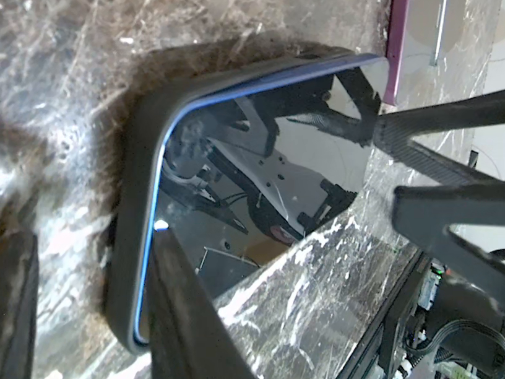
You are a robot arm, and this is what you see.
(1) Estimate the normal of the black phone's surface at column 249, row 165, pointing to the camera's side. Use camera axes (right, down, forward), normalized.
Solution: [0.80, 0.45, -0.40]
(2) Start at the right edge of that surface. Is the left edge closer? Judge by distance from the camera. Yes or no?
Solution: yes
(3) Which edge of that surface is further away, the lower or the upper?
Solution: lower
